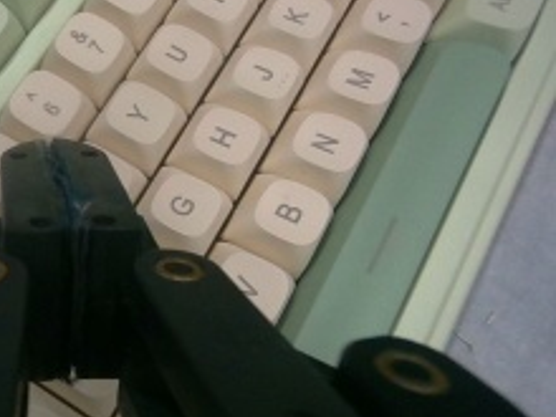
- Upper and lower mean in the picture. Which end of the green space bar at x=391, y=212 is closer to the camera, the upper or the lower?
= lower
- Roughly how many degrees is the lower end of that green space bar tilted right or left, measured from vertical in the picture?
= 29° left
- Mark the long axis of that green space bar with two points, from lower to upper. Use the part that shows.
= x=313, y=355 and x=482, y=45
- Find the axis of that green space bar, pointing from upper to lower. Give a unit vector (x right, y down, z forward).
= [-0.43, 0.77, -0.47]
